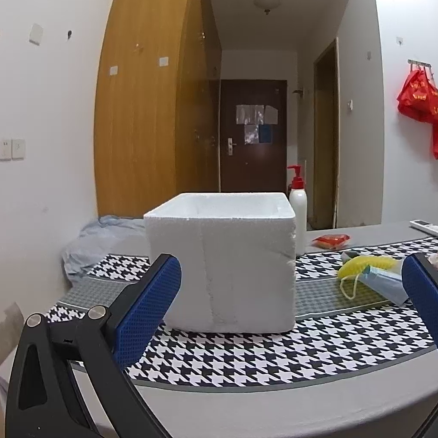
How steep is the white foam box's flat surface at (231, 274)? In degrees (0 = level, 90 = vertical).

89°.

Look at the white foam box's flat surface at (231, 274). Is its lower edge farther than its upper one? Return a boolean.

True

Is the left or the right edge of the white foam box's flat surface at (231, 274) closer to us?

Right.

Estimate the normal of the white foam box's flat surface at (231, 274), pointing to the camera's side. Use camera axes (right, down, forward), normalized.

x=-0.22, y=0.26, z=-0.94

